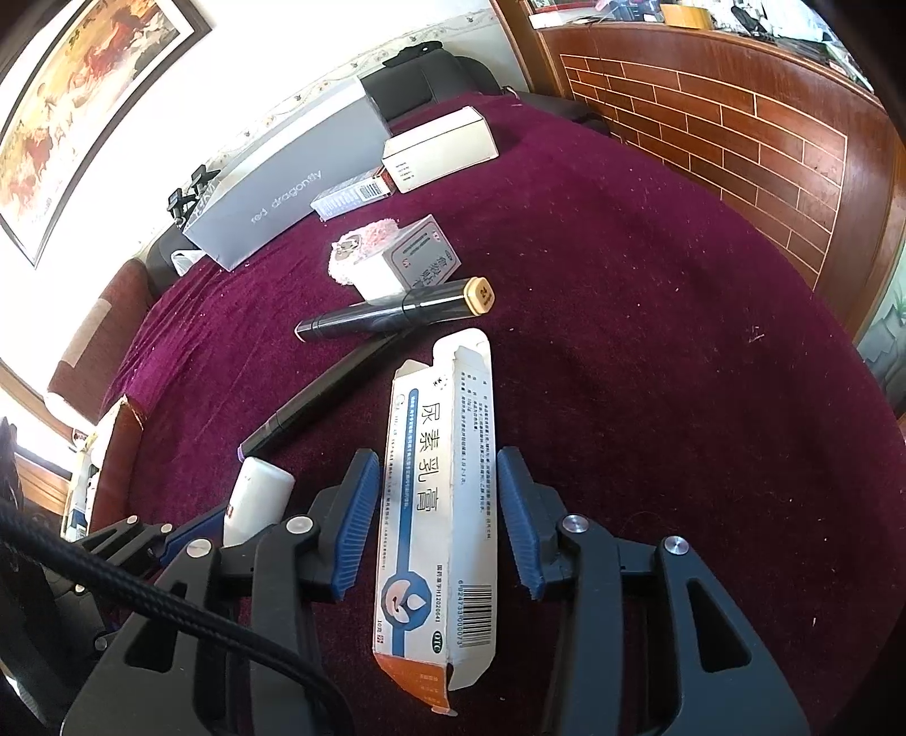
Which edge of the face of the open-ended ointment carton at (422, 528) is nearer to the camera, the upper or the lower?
lower
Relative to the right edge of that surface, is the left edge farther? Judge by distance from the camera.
yes
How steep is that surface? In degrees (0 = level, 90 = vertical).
9°
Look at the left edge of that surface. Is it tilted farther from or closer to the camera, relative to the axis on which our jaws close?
farther
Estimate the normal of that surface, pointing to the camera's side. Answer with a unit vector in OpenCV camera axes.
(-0.51, -0.51, -0.69)
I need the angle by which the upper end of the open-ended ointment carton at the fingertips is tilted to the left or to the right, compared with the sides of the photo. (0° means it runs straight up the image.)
right by 3°
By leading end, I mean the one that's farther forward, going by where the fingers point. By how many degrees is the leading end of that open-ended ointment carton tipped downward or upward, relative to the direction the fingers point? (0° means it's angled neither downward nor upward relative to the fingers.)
up by 40°
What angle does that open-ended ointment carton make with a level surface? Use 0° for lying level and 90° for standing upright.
1°
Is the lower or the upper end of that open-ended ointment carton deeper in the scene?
upper
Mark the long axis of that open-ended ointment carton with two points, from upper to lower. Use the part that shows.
(445, 327) and (426, 714)
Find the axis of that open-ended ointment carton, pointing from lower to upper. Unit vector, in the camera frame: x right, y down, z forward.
(0.02, -0.81, 0.58)
